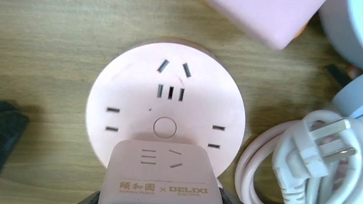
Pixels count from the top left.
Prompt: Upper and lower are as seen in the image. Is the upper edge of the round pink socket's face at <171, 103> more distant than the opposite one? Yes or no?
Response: No.

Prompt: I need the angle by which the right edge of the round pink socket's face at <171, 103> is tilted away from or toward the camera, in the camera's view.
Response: Toward by 2 degrees.

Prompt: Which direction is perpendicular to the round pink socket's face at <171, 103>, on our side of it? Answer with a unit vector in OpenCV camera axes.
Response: x=0.00, y=0.26, z=-0.97

